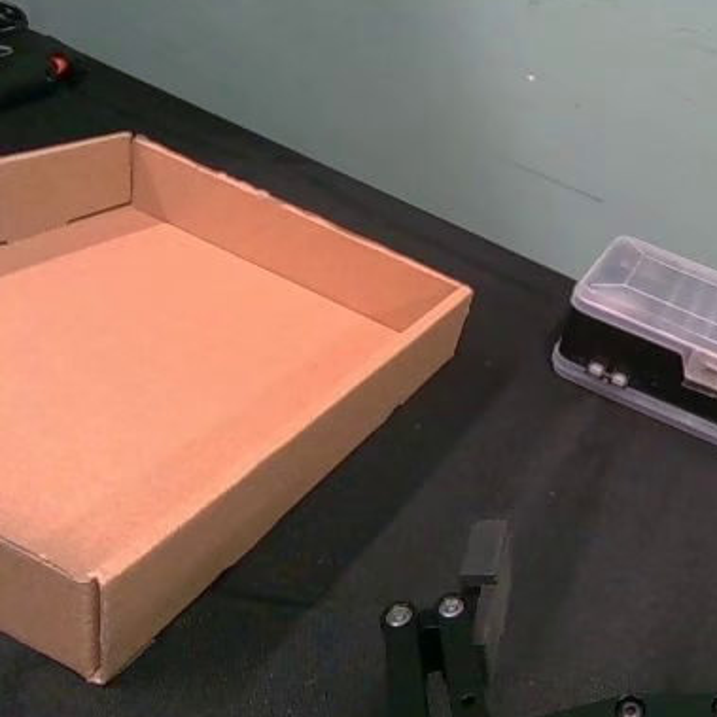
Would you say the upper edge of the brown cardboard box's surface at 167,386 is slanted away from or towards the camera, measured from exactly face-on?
Away
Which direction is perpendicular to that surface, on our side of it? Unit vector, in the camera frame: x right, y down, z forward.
(0.15, -0.79, -0.59)
